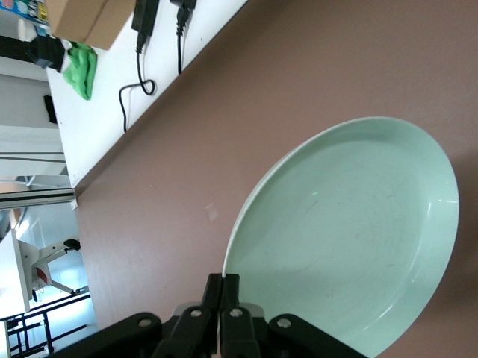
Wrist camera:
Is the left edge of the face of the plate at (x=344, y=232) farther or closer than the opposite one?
closer
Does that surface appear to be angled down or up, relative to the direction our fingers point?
down
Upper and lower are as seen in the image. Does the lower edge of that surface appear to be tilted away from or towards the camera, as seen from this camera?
away from the camera
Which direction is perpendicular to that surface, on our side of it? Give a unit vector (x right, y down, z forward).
(0.23, 0.22, -0.95)
